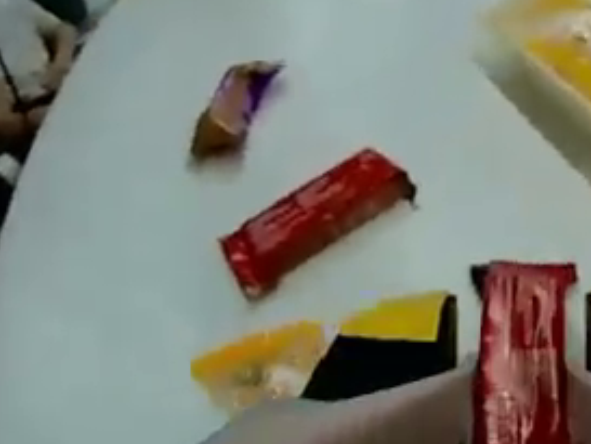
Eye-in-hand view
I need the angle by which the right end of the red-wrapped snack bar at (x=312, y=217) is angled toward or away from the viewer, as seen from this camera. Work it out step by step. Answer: Ends: right (x=397, y=160); left (x=229, y=272)
Axis, left to right (right, down, forward): (0.83, -0.55, 0.00)
Result: away by 2°
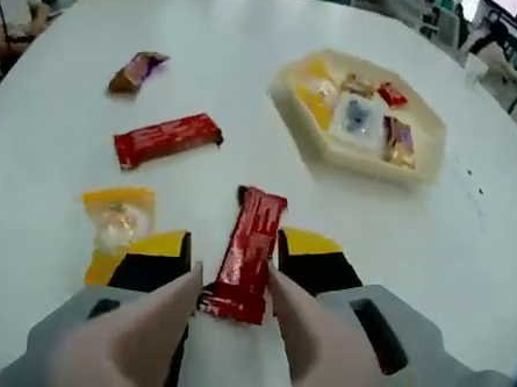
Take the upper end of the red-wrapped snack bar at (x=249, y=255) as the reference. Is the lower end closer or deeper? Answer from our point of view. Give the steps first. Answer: Ends: lower (x=231, y=319); upper (x=264, y=189)
Axis, upper to lower (right, down, forward): (-0.18, 0.82, -0.54)
Result: closer
